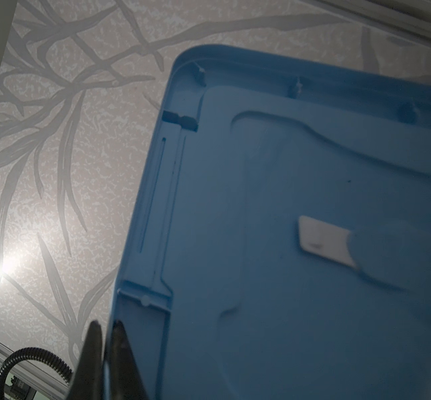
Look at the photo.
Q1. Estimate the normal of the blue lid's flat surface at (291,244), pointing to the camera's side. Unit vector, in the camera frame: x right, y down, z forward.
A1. x=0.46, y=-0.38, z=-0.81

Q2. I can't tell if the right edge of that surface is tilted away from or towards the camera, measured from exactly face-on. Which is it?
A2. Away from the camera

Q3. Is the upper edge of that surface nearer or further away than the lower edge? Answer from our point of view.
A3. Further away

